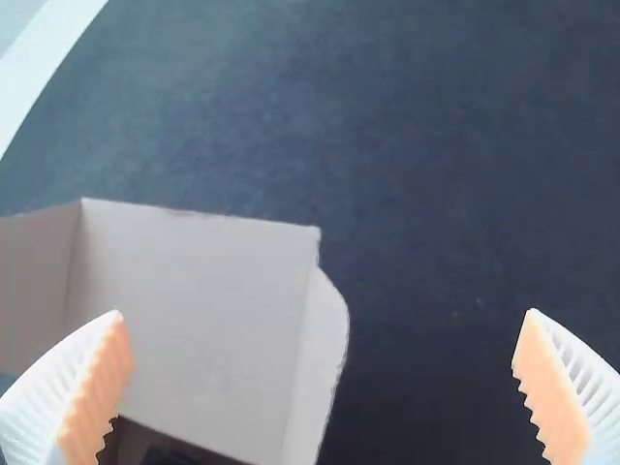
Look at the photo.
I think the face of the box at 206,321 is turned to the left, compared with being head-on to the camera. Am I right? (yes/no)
Yes.
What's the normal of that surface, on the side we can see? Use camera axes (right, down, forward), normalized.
(-0.36, -0.17, -0.92)
